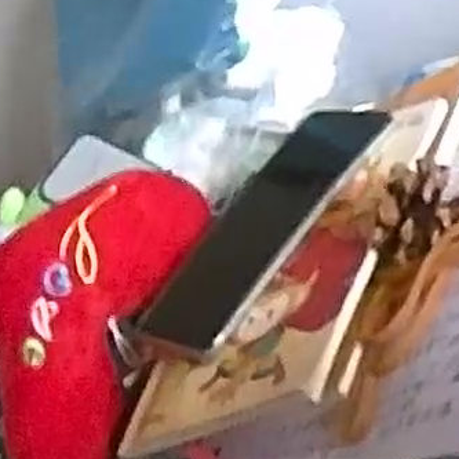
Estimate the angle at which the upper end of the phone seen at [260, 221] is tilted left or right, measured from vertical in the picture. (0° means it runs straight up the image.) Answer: 38° right
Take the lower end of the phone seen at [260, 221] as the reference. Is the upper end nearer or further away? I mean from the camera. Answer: further away
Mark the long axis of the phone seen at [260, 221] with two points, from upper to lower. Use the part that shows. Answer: [370, 94] and [162, 357]
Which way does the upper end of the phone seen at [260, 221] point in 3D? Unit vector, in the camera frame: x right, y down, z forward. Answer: x=0.61, y=-0.71, z=0.35
